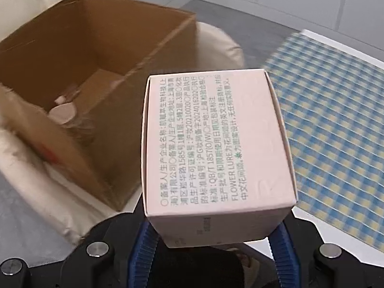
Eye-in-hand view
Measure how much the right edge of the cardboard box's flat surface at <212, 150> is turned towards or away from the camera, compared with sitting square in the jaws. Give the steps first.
Normal (right, down, forward): (-0.05, -0.47, -0.88)
Line between the fingertips: (1.00, 0.01, -0.06)
Result: 0°
